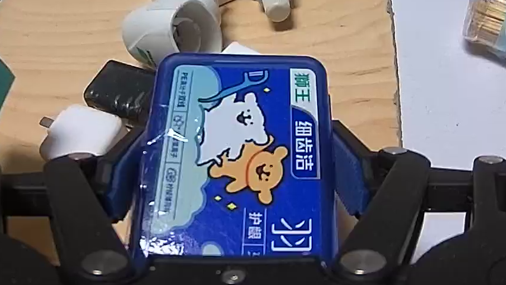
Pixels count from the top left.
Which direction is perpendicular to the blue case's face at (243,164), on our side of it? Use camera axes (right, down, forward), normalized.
[0.05, -0.39, -0.92]
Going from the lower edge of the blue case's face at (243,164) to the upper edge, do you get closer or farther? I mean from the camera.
farther
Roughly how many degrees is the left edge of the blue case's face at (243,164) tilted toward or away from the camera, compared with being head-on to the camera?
2° toward
